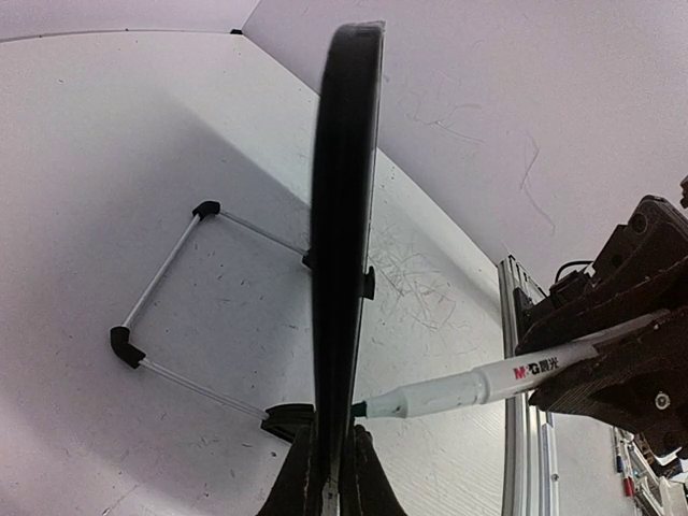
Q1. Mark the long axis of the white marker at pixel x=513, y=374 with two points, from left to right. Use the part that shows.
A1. x=353, y=416 and x=666, y=310

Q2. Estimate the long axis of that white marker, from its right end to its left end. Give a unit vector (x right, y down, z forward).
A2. [-0.98, 0.16, -0.13]

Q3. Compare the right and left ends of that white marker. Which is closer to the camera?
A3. Left

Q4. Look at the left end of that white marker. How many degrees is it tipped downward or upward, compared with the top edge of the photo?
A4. Down by 19 degrees

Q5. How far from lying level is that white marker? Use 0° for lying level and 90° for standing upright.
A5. 38 degrees

